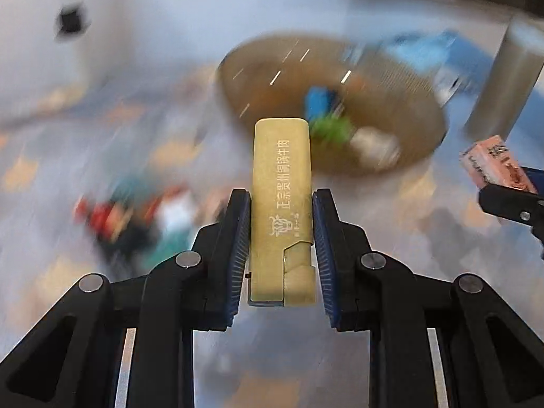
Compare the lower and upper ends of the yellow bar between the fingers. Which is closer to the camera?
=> the lower end
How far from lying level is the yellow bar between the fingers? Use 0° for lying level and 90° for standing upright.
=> 7 degrees
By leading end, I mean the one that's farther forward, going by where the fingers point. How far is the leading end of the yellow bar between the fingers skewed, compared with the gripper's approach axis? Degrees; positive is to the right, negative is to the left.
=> 1
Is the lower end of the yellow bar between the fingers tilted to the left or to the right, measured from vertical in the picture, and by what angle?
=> 0 degrees
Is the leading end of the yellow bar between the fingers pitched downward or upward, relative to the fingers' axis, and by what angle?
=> upward by 28 degrees
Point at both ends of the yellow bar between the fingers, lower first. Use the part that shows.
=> column 281, row 306 and column 282, row 117
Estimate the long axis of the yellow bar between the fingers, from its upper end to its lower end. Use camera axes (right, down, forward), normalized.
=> x=-0.02, y=0.86, z=-0.52
